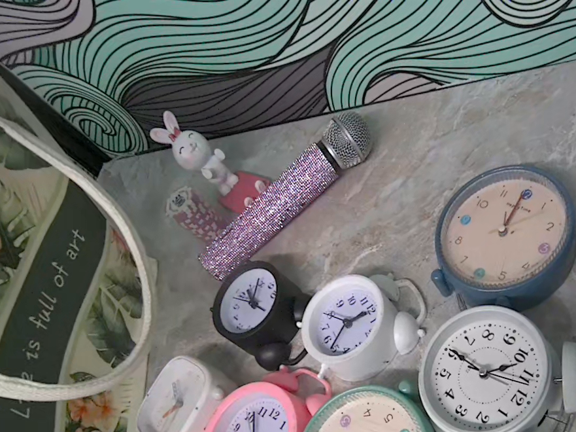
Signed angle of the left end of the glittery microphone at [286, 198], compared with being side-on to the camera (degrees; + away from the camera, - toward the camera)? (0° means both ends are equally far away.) 6
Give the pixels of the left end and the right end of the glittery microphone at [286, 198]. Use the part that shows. [208, 272] and [365, 123]
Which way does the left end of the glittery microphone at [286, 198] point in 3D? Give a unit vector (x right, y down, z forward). x=-0.75, y=0.66, z=0.11
